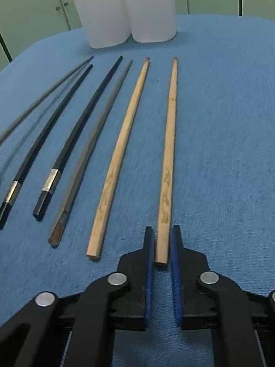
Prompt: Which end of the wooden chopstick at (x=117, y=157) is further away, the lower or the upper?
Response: Upper

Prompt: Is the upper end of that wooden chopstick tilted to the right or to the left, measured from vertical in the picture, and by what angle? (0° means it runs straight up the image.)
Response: Right by 16°

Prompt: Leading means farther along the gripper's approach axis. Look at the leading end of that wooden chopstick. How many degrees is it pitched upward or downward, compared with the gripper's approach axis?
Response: Up by 38°

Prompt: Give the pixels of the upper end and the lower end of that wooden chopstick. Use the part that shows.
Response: (x=149, y=58) and (x=92, y=258)

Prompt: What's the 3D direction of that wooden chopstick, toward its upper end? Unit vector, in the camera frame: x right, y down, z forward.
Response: (0.16, -0.82, 0.56)

